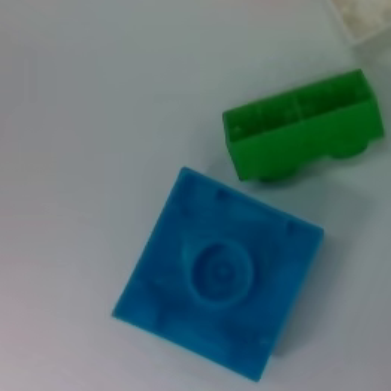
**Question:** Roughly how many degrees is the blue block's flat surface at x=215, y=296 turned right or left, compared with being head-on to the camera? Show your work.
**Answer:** Normal (right, down, forward): x=-0.11, y=-0.02, z=-0.99
Result: Left by 5°.

